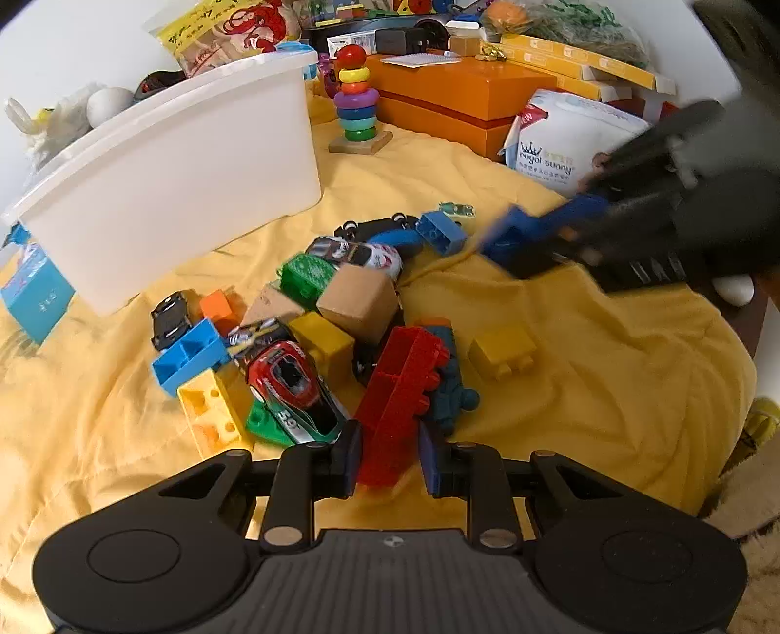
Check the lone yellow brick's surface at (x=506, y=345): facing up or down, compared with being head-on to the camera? up
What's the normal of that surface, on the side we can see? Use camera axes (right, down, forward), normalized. (-0.01, -0.64, -0.77)
